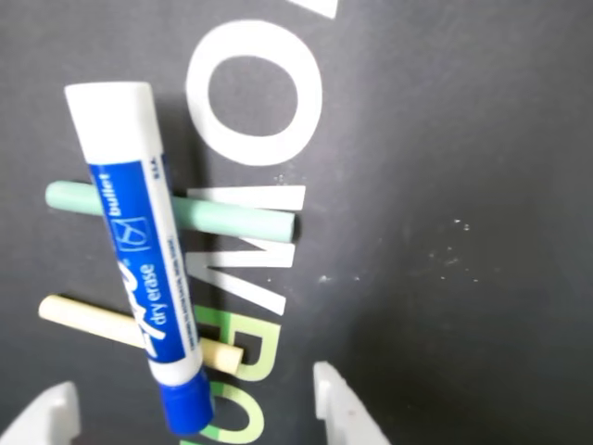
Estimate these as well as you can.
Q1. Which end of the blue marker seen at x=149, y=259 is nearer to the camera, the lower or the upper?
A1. Upper.

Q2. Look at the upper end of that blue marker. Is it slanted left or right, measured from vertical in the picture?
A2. Left.

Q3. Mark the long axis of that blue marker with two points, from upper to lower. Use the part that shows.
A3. x=104, y=82 and x=194, y=433

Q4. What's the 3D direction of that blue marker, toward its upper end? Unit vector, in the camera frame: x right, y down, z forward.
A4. [-0.04, -0.92, -0.39]

